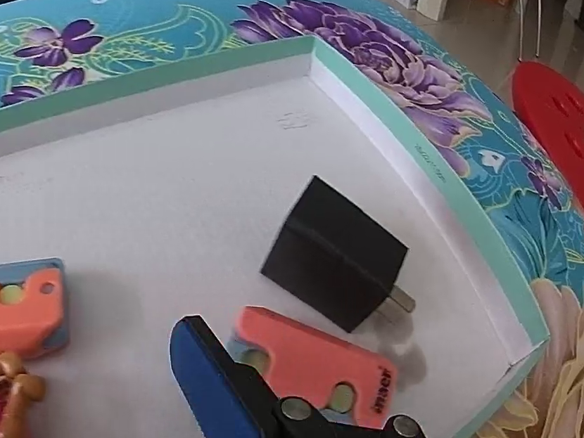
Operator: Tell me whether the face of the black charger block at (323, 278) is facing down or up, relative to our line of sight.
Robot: down
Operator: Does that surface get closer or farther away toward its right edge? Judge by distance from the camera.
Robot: closer
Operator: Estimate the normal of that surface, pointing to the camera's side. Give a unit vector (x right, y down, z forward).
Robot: [-0.40, 0.65, -0.65]
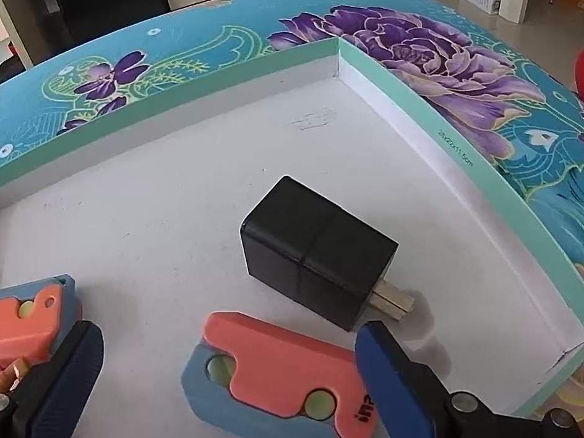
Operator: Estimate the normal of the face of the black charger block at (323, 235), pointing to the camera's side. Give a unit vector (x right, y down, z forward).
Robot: [0.06, -0.54, -0.84]
